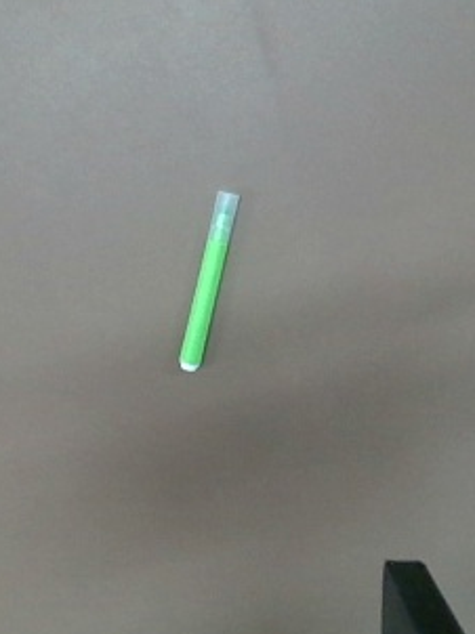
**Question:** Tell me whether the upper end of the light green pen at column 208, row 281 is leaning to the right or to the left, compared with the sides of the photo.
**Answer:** to the right

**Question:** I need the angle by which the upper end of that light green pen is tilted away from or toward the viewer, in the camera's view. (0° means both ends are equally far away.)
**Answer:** toward the viewer by 9°

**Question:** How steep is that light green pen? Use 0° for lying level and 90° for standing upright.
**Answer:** 2°

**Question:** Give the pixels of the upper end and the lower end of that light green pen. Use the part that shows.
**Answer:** column 230, row 192 and column 187, row 370

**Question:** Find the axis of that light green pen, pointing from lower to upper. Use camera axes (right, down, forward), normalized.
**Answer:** x=0.24, y=-0.95, z=-0.18

